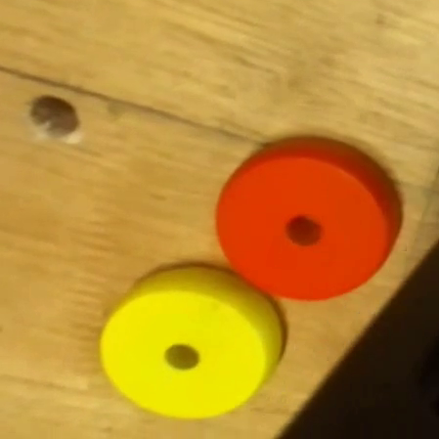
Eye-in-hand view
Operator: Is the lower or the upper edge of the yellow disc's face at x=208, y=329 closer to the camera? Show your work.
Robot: Normal (right, down, forward): (-0.36, 0.45, -0.82)
Result: Upper.
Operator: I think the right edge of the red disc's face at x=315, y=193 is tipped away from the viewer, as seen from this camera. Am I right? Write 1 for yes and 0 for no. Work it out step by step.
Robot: Normal (right, down, forward): (-0.38, 0.45, -0.81)
Result: 0
